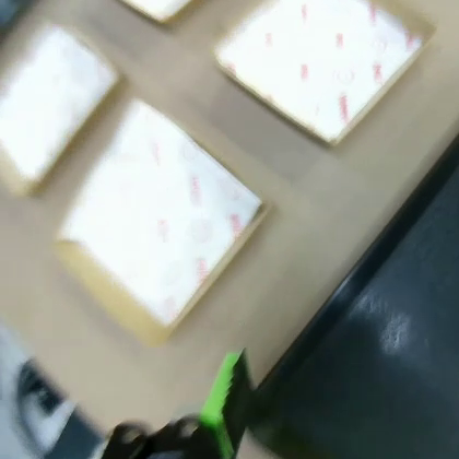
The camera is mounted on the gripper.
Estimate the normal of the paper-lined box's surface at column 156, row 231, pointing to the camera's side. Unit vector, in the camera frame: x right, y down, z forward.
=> (-0.21, -0.07, -0.97)
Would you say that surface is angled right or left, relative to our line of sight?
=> Left.
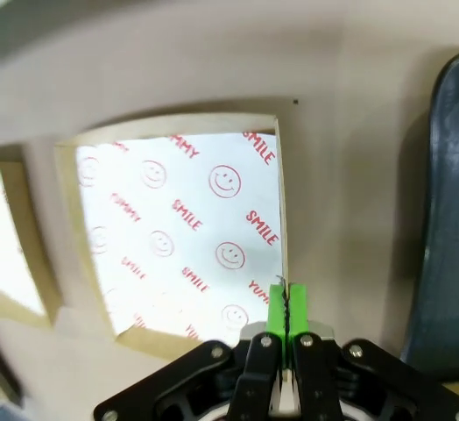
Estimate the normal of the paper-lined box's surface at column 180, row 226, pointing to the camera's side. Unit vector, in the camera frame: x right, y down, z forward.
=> (-0.23, 0.32, -0.92)
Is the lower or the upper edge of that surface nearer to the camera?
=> The upper edge.
